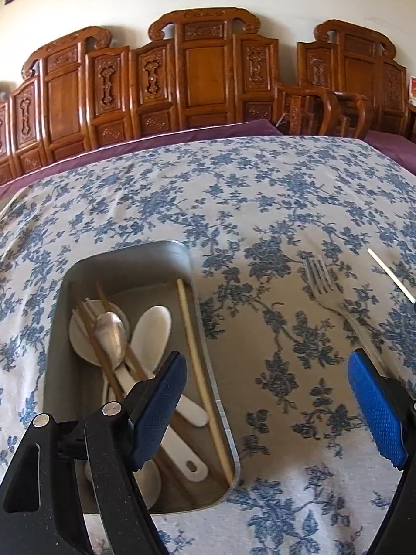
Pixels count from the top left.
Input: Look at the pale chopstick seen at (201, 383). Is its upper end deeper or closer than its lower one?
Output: Deeper
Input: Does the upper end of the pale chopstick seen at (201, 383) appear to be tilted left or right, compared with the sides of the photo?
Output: Left
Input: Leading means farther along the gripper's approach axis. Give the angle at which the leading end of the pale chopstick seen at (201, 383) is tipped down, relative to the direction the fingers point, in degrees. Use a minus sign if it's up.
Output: -34
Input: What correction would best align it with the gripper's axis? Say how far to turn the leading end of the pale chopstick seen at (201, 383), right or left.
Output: Turn it 23 degrees right
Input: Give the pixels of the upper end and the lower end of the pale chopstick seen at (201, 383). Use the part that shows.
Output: (179, 278) and (233, 485)
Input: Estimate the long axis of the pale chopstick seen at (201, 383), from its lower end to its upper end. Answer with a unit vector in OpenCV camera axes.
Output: (-0.19, -0.70, 0.69)
